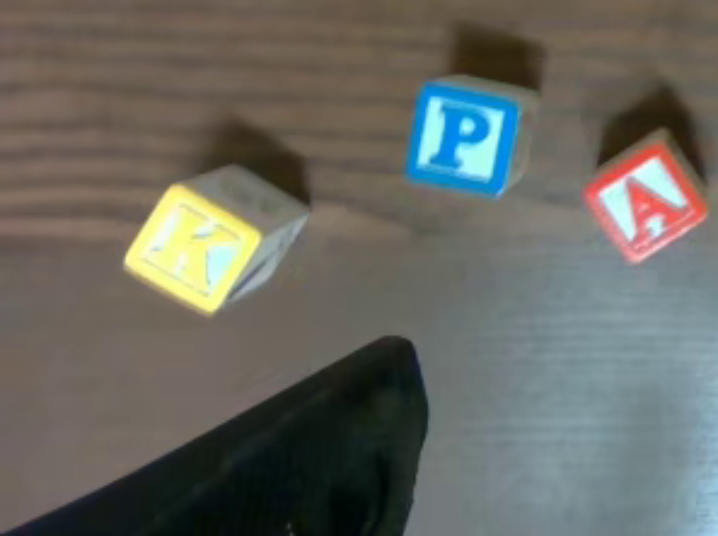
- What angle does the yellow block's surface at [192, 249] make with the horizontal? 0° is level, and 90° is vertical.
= 1°
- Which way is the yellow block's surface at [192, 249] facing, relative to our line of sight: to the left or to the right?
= Left
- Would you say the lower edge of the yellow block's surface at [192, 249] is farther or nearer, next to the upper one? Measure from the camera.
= Farther
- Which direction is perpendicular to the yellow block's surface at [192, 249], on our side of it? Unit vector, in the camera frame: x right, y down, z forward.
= (-0.38, 0.31, -0.87)
